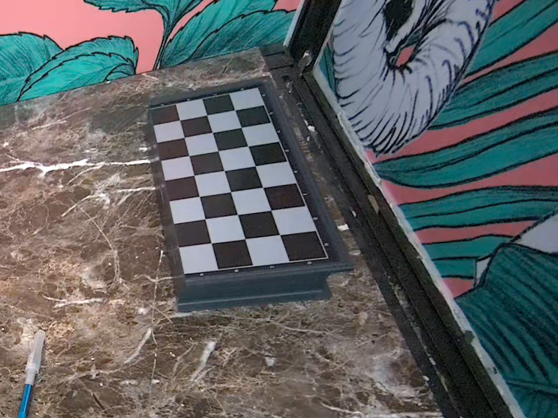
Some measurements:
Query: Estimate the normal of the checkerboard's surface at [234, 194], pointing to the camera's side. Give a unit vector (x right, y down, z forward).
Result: (0.26, -0.70, -0.67)
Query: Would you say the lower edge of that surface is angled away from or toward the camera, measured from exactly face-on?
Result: Toward the camera.
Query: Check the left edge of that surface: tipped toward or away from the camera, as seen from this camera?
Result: Toward the camera.
